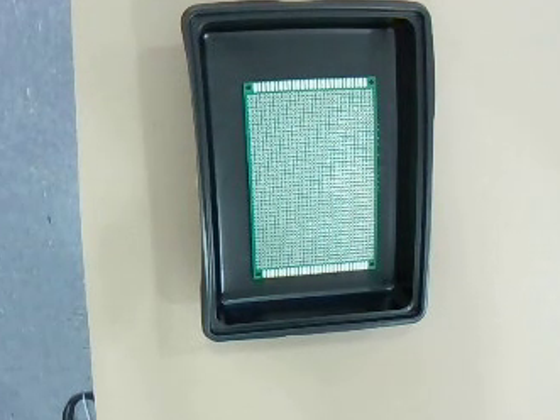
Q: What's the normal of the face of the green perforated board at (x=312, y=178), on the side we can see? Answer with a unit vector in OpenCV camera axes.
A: [0.19, 0.25, -0.95]
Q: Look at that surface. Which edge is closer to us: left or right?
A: left
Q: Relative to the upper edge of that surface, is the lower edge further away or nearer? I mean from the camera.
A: further away
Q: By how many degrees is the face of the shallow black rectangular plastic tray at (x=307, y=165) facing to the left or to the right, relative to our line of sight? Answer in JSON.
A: {"direction": "right", "degrees": 13}
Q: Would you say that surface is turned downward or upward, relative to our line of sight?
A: down
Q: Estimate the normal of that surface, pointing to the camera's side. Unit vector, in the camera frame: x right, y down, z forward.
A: [0.18, 0.25, -0.95]
